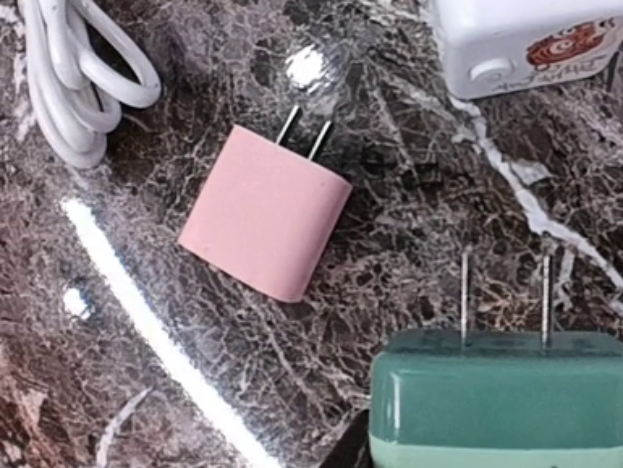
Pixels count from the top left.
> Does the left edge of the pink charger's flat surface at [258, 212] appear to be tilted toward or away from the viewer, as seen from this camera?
Away.
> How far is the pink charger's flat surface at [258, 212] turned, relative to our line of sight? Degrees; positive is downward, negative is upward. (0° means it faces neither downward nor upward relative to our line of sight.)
-9
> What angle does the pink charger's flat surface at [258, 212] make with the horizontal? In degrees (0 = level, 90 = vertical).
1 degree.
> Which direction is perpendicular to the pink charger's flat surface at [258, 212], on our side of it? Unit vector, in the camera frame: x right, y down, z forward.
[-0.26, -0.11, -0.96]
